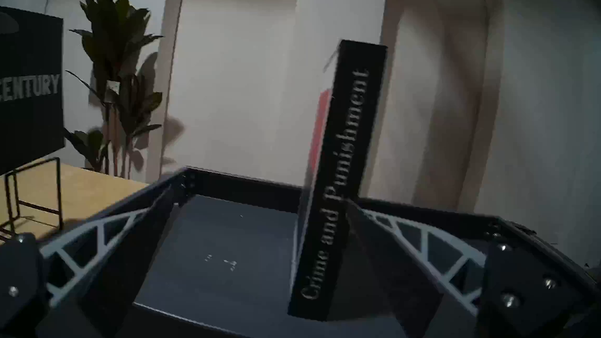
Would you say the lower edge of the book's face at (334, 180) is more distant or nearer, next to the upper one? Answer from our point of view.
More distant
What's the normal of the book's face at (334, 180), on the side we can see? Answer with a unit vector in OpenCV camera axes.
x=-0.07, y=0.22, z=-0.97
